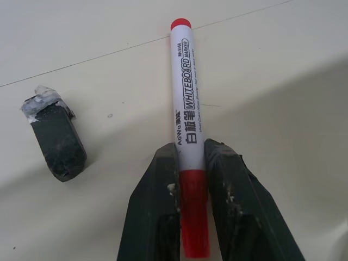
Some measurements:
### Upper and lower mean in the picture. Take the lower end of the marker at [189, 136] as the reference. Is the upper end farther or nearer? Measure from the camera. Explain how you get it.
Ends: upper [180, 18]; lower [198, 257]
Axis, lower to upper (right, down, forward): (-0.03, -0.90, 0.43)
Result: Farther.

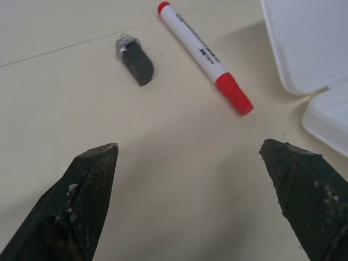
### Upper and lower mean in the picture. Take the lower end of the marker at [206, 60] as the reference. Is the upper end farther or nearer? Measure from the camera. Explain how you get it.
Ends: upper [160, 3]; lower [248, 112]
Axis, lower to upper (right, down, forward): (-0.46, -0.79, 0.41)
Result: Farther.

